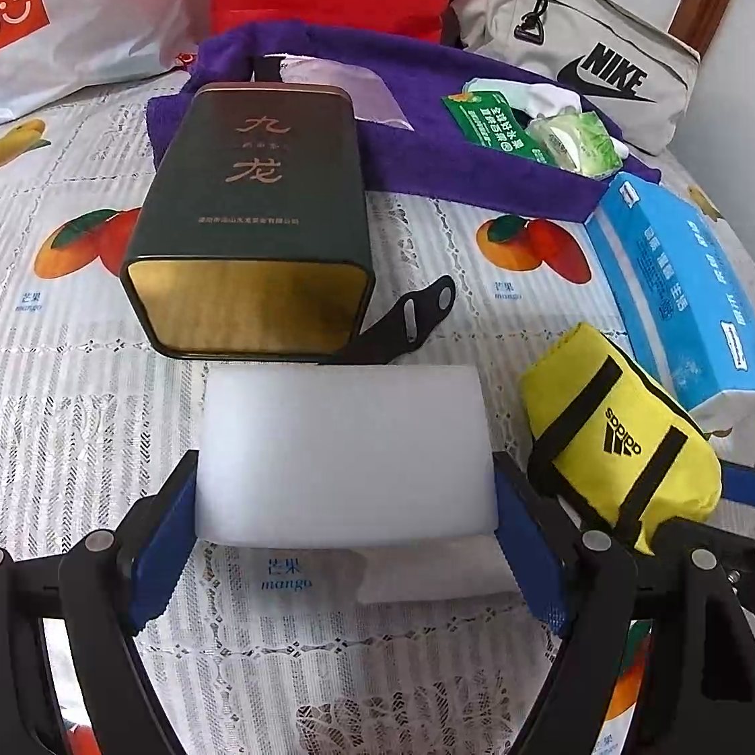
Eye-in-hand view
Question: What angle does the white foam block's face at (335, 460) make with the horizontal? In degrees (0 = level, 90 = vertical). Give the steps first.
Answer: Normal (right, down, forward): [0.14, -0.41, -0.90]
Up: [0.21, -0.43, -0.88]
Result: 5 deg

